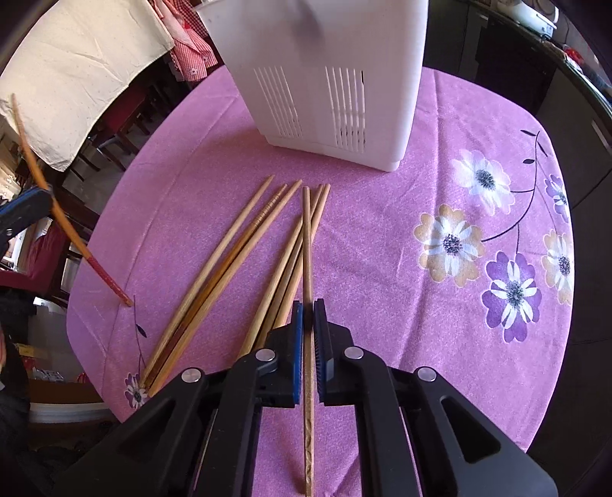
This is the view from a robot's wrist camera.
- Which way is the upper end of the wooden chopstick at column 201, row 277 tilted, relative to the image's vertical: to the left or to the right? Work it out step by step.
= Ends: upper column 273, row 175; lower column 142, row 384
Result: To the right.
